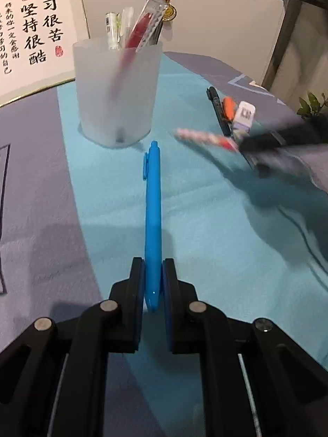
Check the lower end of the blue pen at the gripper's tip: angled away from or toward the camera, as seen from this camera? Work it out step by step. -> Ends: lower <154, 311>; upper <152, 141>
Axis, upper to lower (right, down, forward): x=0.04, y=0.84, z=-0.54
Result: toward
